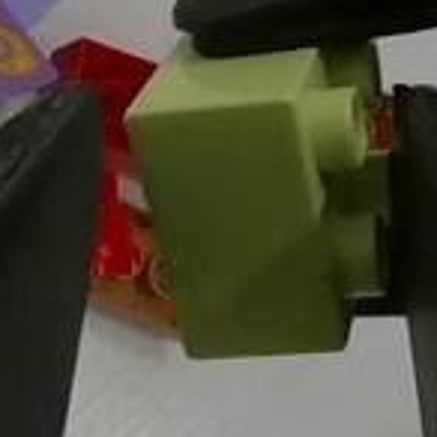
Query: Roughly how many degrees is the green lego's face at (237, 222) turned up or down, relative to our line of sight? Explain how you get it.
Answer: Normal (right, down, forward): [-0.26, 0.51, -0.82]
Result: down by 32°
